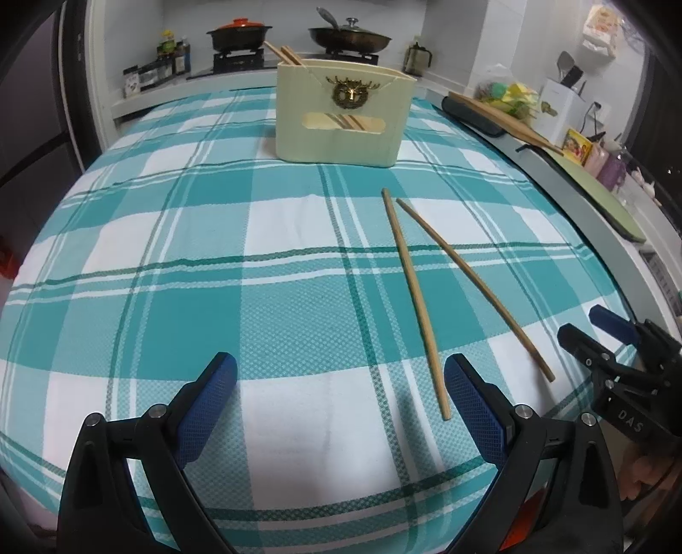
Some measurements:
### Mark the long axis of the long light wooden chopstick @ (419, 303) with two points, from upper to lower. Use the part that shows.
(381, 189) and (446, 420)

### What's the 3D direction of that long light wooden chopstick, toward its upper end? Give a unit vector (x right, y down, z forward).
(-0.07, -0.77, 0.63)

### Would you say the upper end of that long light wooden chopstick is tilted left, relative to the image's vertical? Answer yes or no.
Yes.

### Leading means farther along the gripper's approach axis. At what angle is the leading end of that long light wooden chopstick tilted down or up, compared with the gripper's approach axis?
36 deg up.

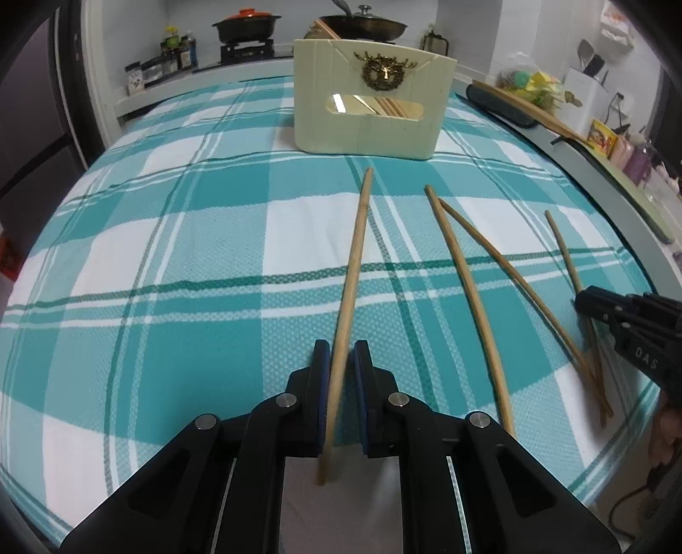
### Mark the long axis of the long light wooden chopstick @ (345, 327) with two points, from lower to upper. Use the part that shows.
(319, 484) and (367, 167)

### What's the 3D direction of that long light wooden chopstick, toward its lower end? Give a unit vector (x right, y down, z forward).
(-0.14, 0.78, -0.61)

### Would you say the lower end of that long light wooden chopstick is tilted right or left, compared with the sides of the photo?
Left.

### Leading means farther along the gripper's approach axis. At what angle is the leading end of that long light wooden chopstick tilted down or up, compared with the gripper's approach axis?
38 deg up.

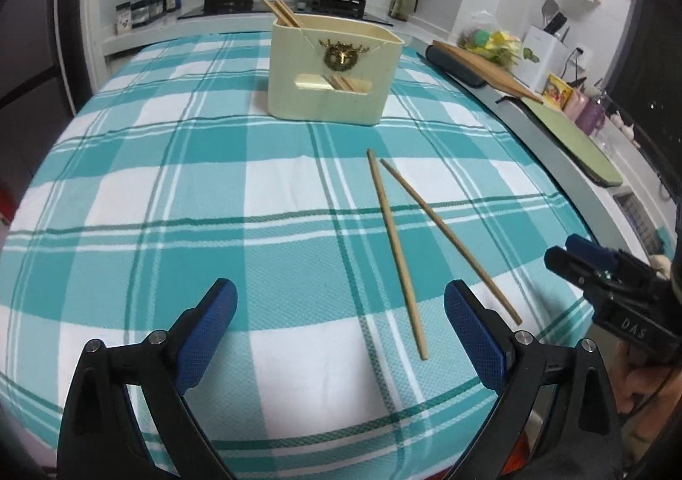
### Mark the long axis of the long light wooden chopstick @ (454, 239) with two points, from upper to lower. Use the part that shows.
(381, 159) and (520, 324)

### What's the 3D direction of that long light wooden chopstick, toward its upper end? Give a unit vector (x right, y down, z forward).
(-0.51, -0.75, 0.41)

